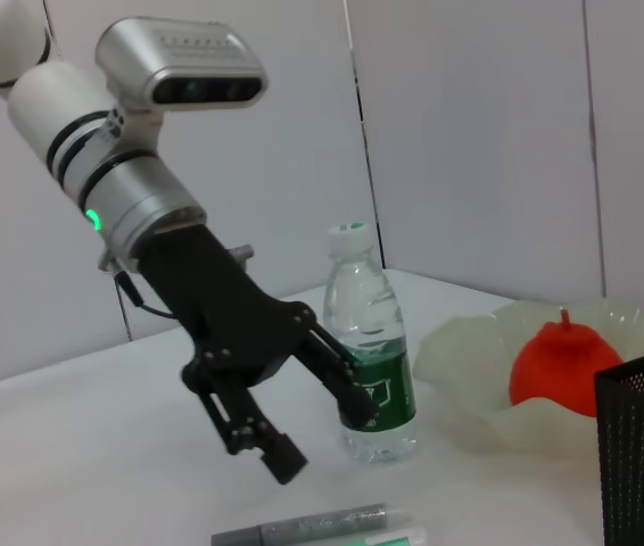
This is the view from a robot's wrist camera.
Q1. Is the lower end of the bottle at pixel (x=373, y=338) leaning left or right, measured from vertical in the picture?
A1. Right

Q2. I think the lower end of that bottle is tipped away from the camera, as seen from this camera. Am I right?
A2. Yes

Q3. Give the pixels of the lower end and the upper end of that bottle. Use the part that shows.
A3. (x=406, y=458) and (x=342, y=225)

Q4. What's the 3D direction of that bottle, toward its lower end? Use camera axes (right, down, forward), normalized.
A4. [0.26, 0.96, 0.11]

